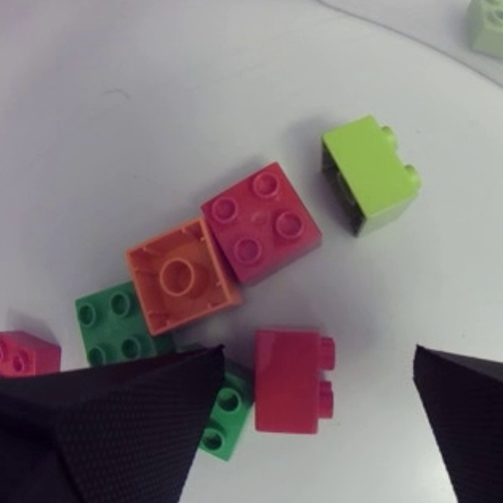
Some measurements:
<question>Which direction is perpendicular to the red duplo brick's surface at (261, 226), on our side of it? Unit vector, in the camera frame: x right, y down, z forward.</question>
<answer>x=-0.20, y=-0.17, z=-0.97</answer>
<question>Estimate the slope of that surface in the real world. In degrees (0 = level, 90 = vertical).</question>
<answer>2 degrees</answer>
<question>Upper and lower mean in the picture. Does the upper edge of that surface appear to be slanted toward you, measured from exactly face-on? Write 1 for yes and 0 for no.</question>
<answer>0</answer>
